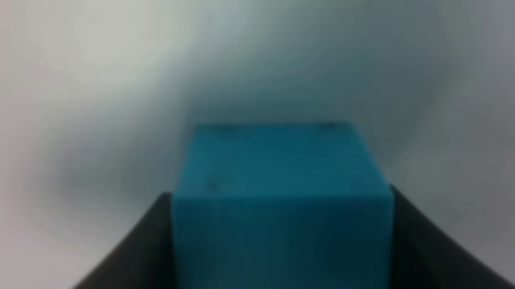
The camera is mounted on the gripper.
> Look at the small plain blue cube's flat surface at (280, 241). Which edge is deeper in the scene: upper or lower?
the lower edge
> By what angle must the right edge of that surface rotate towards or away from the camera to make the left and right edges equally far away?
turn it towards the camera by 6°
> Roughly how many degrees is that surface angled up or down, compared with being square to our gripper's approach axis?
up by 8°
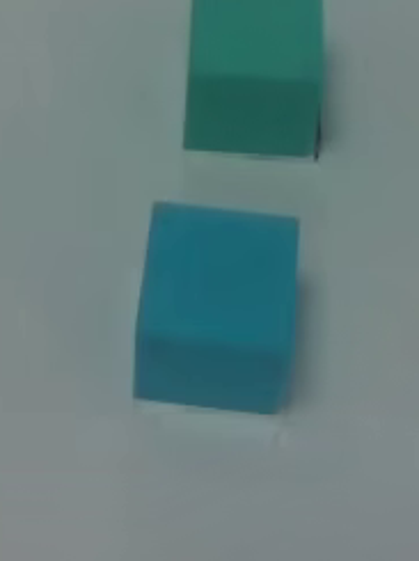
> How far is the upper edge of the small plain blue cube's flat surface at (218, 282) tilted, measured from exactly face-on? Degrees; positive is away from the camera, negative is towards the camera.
25
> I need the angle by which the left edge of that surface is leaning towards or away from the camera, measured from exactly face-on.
towards the camera by 4°
